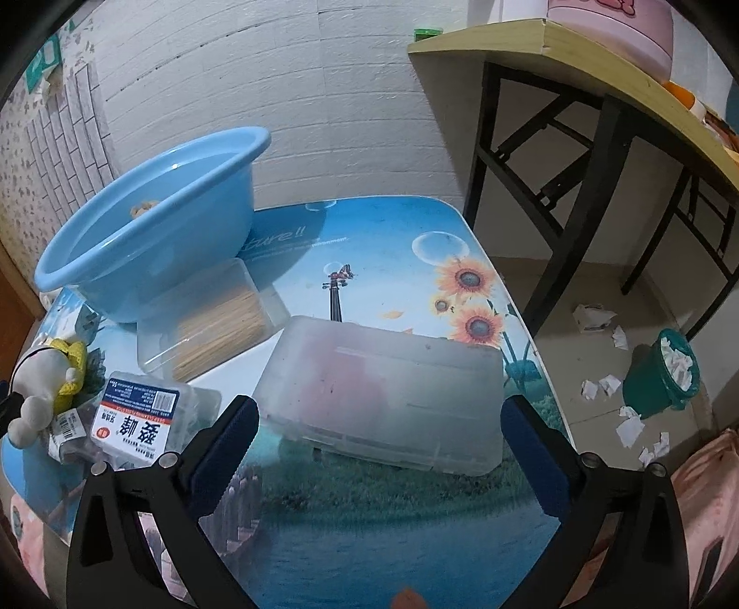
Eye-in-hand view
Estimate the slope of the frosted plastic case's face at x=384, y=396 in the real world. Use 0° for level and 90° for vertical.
5 degrees
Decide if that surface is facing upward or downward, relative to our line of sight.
upward
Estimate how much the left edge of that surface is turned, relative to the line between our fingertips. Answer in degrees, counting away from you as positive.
1
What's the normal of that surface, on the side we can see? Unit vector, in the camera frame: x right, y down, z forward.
x=-0.04, y=-0.62, z=-0.78
